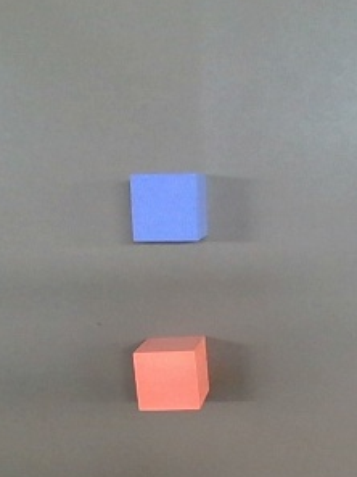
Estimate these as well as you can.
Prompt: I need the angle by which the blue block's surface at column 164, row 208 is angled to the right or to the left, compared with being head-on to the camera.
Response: 14° left

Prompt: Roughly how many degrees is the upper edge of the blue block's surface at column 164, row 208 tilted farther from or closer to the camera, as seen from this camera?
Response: 5° closer

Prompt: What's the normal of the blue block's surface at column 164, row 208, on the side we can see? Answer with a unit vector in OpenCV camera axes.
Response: [-0.21, 0.13, -0.97]

